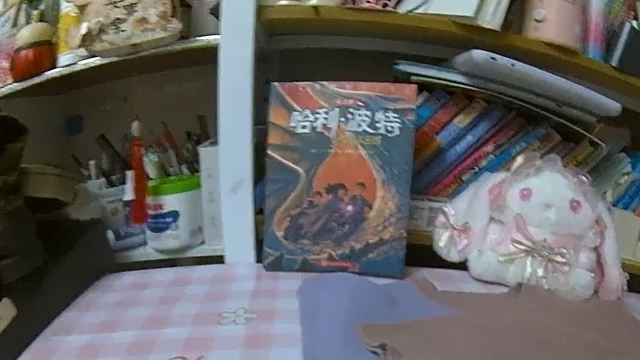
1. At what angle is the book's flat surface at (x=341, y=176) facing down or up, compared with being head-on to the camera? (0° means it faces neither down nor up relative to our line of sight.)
up by 6 degrees
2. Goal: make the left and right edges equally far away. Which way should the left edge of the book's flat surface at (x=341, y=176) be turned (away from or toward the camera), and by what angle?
turn it toward the camera by 7 degrees
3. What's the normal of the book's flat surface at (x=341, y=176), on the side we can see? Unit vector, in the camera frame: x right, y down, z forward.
x=-0.18, y=-0.09, z=-0.98
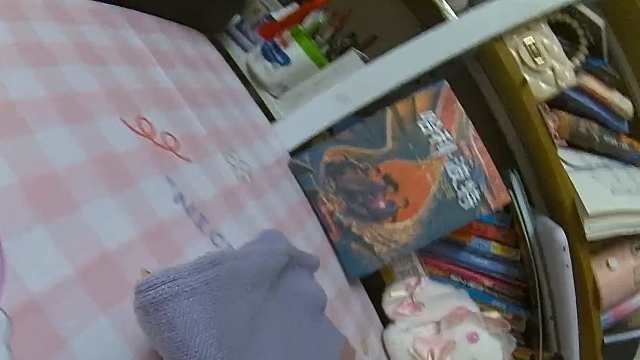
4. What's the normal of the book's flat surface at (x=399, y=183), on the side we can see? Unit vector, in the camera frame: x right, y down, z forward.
x=-0.10, y=-0.12, z=-0.99
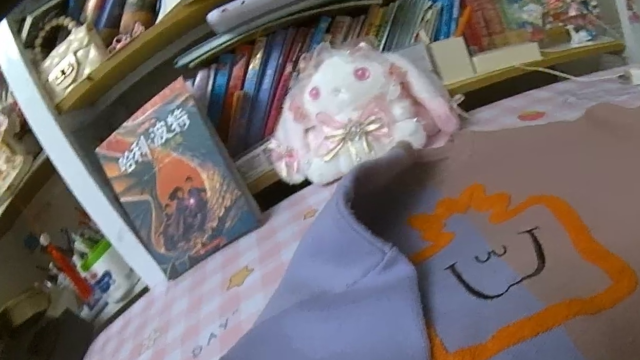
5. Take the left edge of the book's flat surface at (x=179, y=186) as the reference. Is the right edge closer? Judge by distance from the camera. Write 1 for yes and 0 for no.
1
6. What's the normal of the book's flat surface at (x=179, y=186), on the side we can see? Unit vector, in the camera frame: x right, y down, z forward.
x=-0.10, y=0.15, z=-0.98
